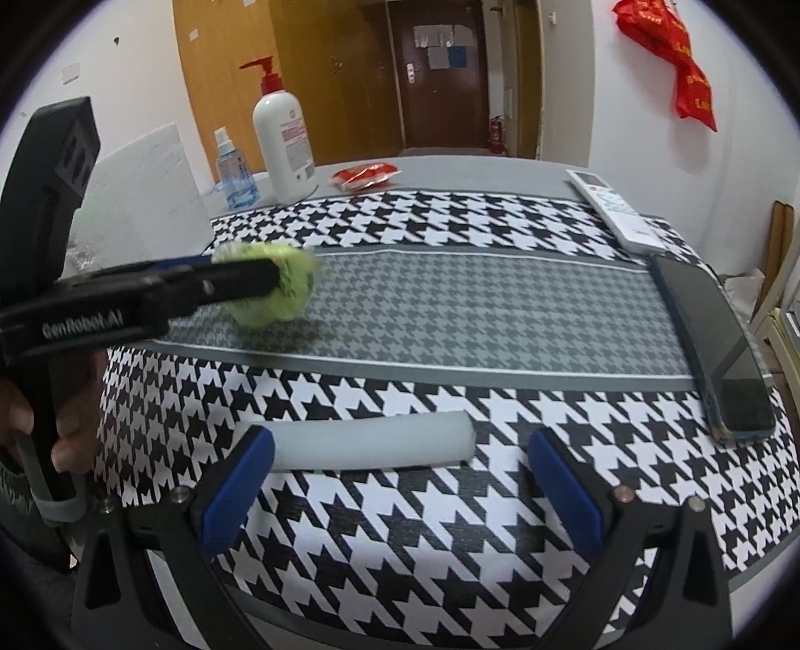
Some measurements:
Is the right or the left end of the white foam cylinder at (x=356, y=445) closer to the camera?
right

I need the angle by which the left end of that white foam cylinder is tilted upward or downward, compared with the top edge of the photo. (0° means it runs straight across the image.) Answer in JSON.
{"direction": "down", "degrees": 2}

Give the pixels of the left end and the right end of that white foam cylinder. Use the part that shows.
(x=237, y=444) and (x=475, y=435)

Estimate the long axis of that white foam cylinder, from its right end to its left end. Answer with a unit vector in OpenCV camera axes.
[-0.99, 0.11, 0.07]

